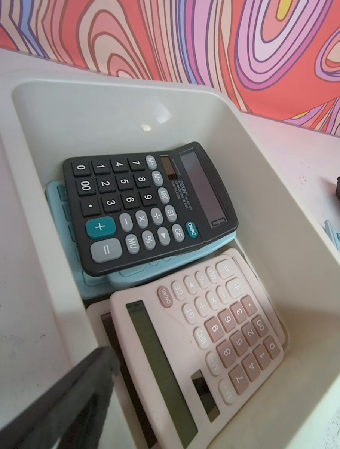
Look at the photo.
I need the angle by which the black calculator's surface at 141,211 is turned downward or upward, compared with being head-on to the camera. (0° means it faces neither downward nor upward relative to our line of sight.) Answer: Upward by 34 degrees
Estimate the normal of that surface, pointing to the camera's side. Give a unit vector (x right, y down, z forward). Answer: [0.19, -0.52, -0.83]
